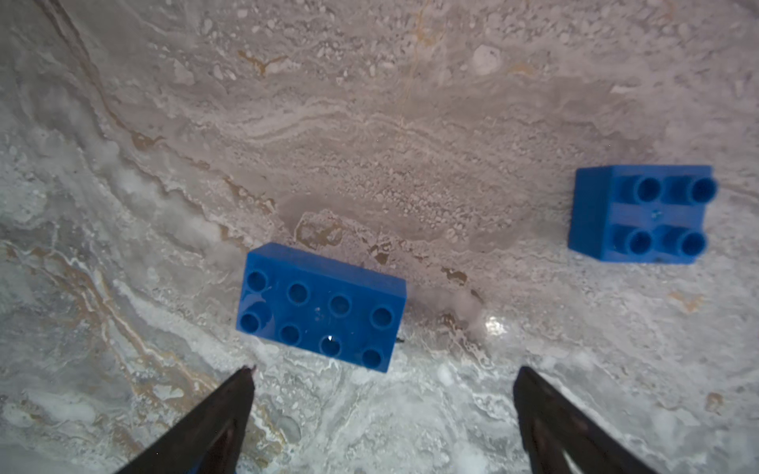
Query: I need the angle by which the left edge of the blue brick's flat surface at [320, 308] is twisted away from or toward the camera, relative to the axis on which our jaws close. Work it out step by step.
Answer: Normal (right, down, forward): [-0.04, 0.19, -0.98]
Line between the fingertips: [1.00, 0.01, -0.01]
Result: 2 degrees away
